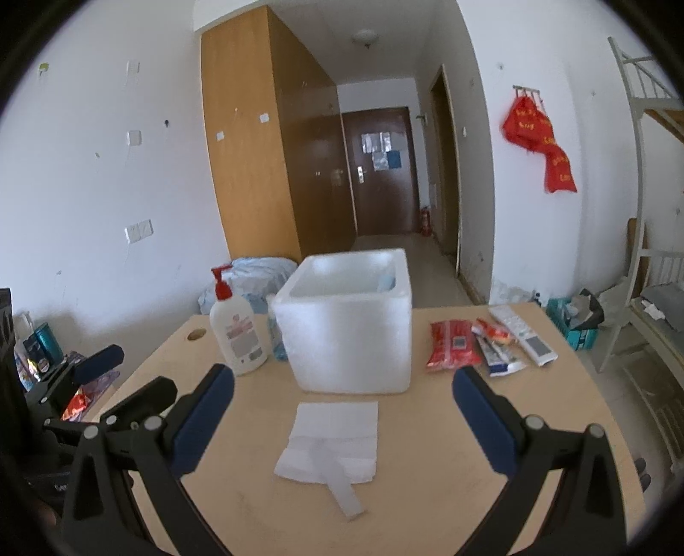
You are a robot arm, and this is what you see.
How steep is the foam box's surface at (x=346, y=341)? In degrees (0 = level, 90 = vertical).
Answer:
89°
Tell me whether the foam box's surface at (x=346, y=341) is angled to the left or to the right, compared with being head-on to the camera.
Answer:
to the left
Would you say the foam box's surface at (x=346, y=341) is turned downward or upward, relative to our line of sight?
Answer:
downward
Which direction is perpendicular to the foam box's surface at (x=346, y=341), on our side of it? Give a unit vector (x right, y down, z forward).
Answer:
[-0.17, 0.41, -0.90]
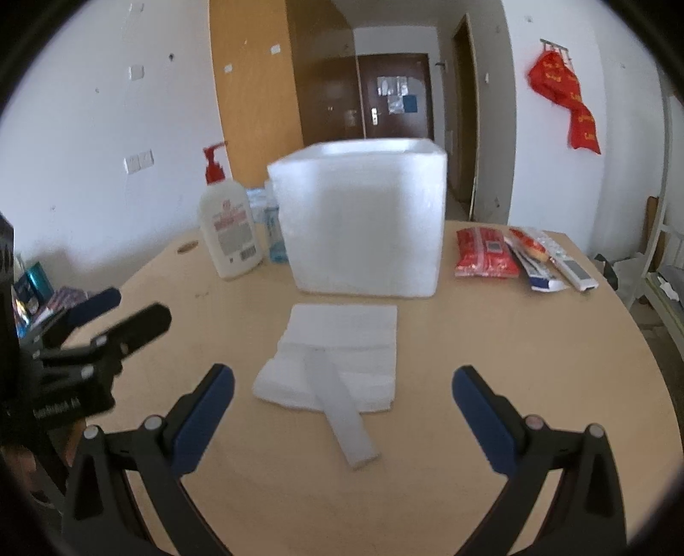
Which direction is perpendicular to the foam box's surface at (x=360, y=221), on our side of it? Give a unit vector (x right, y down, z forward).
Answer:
[-0.21, 0.58, -0.79]
